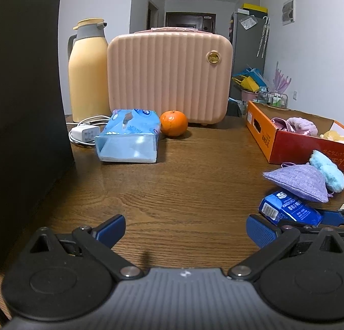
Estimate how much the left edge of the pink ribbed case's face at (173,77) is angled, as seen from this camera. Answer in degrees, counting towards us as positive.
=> -6
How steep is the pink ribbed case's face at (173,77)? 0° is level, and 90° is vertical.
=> 89°
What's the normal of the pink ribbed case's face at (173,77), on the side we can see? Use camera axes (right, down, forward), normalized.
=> [-0.10, 0.53, -0.84]
